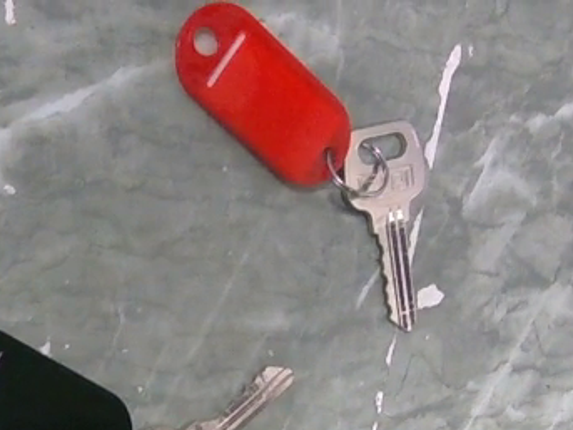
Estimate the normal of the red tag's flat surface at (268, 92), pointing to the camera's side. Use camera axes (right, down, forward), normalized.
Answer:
[0.40, -0.05, -0.91]
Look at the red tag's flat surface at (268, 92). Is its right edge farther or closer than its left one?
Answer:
Farther.
